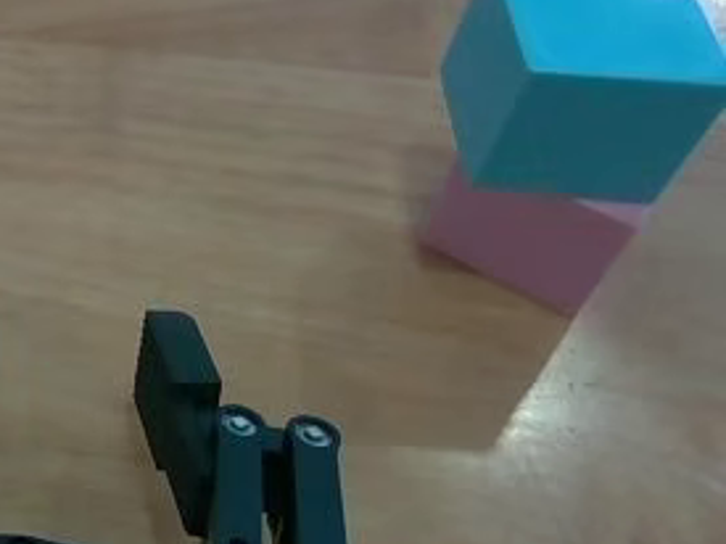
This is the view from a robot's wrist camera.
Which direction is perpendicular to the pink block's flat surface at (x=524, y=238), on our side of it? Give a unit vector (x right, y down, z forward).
[-0.41, 0.69, -0.59]
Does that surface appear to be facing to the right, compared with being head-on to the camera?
No
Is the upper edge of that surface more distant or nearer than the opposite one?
Nearer
